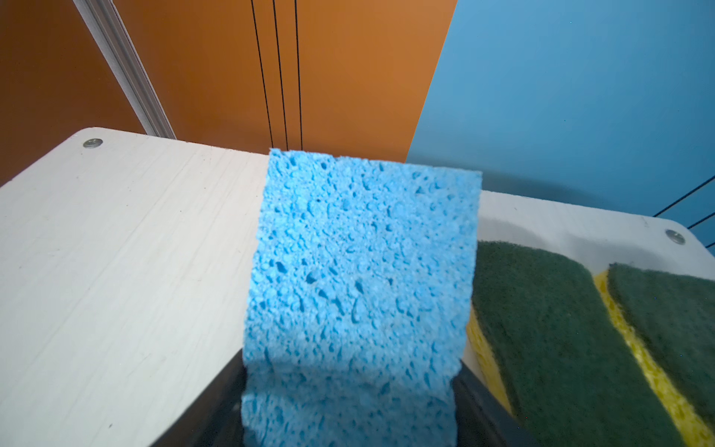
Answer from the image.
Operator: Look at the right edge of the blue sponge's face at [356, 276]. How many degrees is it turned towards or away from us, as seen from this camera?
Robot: Away from us by 2 degrees.
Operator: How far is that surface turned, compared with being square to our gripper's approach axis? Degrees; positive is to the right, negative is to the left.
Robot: 0
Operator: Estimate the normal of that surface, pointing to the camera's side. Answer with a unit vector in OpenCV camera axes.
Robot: [0.04, -0.12, -0.99]
